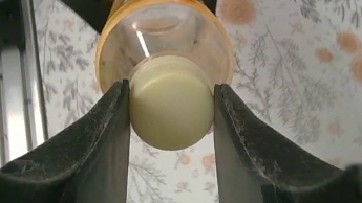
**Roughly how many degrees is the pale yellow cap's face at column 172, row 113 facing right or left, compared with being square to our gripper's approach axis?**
4° right

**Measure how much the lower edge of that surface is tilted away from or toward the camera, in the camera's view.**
24° away

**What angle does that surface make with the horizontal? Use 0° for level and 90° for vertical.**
42°

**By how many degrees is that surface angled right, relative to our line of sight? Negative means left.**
3

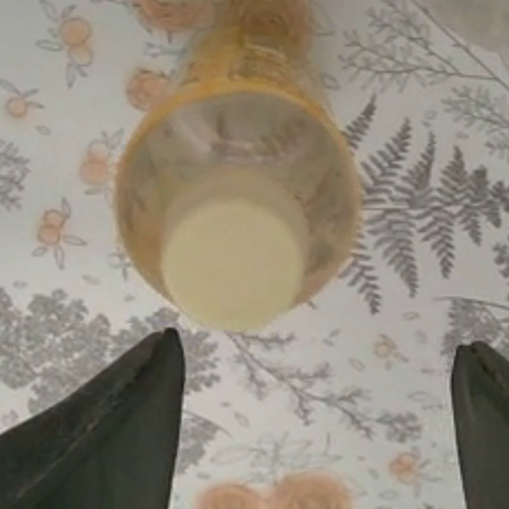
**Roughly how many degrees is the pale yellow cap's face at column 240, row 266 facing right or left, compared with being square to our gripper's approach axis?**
4° left

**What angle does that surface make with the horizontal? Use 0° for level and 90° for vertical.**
11°

